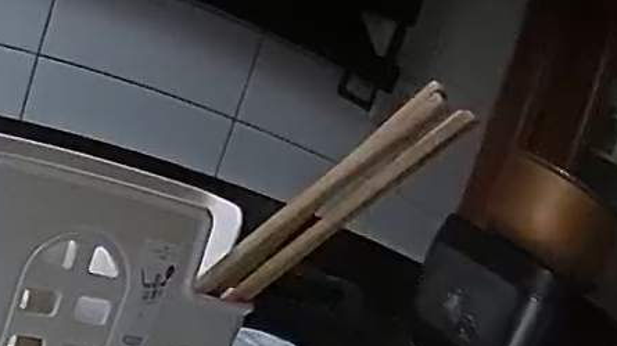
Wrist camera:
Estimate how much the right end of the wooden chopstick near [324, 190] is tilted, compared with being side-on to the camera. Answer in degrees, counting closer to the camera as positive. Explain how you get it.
Ends: right [445, 91]; left [201, 294]
Axis, left to right (right, down, forward): [0.73, -0.65, -0.20]
Result: 12
